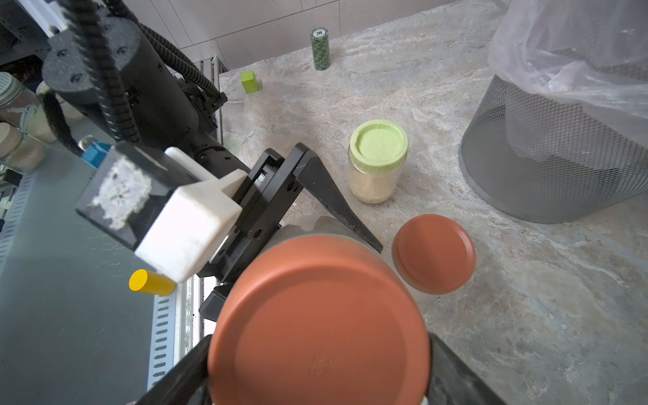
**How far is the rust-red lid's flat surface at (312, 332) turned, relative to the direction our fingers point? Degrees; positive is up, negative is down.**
18

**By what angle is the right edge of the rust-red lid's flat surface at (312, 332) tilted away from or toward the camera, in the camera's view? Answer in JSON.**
{"direction": "away", "degrees": 2}

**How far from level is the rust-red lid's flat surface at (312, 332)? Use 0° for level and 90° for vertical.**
36 degrees.

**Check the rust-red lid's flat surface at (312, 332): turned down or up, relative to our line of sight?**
Down.

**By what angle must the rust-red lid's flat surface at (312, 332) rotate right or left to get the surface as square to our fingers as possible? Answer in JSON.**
{"turn": "left", "degrees": 3}

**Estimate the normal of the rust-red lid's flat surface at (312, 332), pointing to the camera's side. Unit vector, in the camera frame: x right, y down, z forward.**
[0.08, 0.11, -0.99]

